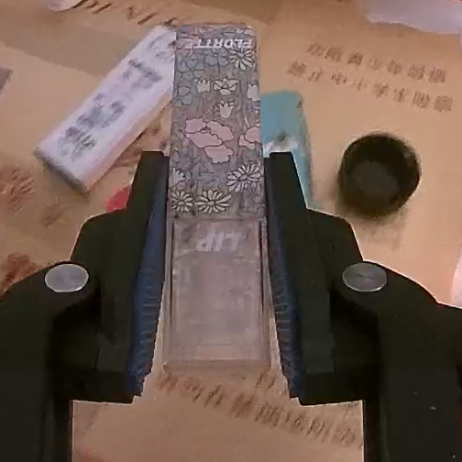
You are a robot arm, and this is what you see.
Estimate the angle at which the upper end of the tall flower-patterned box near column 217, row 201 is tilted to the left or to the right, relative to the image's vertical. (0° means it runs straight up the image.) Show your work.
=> Ends: upper column 215, row 24; lower column 219, row 376
Result: left by 1°
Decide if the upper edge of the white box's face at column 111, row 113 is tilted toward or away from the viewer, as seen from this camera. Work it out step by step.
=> Normal (right, down, forward): x=0.01, y=-0.31, z=-0.95
Result: away
